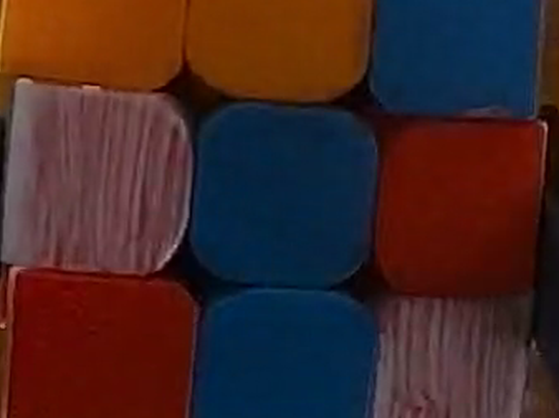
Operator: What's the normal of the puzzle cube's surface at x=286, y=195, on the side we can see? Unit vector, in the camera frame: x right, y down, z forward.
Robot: x=0.12, y=0.19, z=-0.98
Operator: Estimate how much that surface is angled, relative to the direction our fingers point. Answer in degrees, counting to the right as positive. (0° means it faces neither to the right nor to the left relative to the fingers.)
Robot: 5
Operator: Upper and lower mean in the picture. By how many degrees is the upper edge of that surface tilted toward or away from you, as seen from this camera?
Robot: toward me by 10 deg
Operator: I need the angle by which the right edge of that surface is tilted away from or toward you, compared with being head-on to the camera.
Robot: away from me by 8 deg
